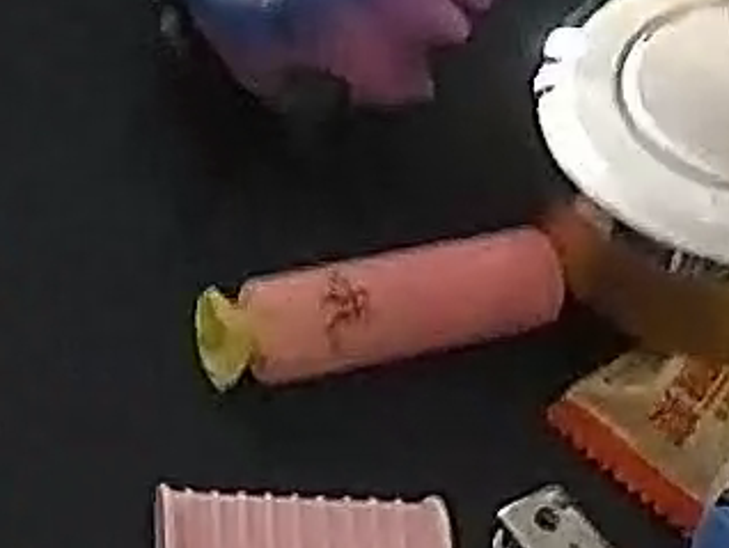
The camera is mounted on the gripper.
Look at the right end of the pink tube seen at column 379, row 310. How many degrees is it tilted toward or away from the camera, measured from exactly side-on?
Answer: 25 deg away from the camera
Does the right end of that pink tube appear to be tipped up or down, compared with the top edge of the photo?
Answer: up
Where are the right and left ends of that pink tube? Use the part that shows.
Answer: column 561, row 270 and column 197, row 348
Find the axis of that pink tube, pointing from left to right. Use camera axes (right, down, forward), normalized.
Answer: [0.89, -0.18, 0.42]
